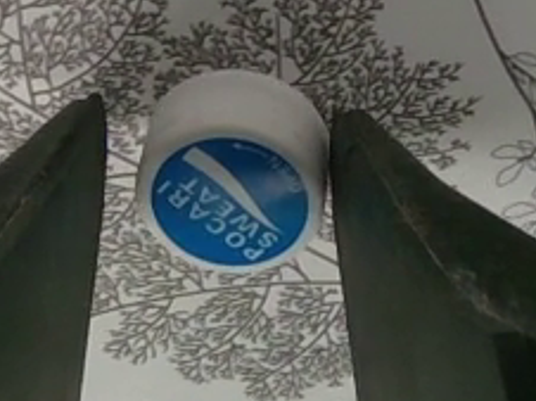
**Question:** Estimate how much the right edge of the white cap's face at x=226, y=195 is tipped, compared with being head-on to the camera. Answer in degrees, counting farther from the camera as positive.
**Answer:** -8

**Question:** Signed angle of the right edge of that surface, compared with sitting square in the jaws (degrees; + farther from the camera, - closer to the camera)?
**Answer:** -6

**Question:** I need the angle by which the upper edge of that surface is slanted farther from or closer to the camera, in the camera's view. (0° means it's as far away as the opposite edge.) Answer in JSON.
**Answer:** {"direction": "closer", "degrees": 37}

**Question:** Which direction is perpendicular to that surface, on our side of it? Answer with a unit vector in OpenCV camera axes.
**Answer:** (-0.07, 0.60, -0.80)

